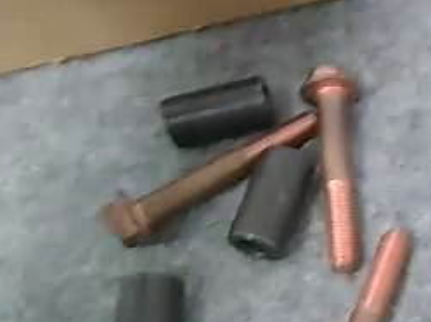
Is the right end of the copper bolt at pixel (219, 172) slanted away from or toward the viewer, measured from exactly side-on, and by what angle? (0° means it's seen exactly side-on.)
4° away
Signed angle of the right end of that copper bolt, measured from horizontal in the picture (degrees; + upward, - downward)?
30
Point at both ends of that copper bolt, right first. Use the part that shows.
(317, 116) and (113, 233)
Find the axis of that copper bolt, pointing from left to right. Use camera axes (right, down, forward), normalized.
x=0.84, y=-0.53, z=0.08
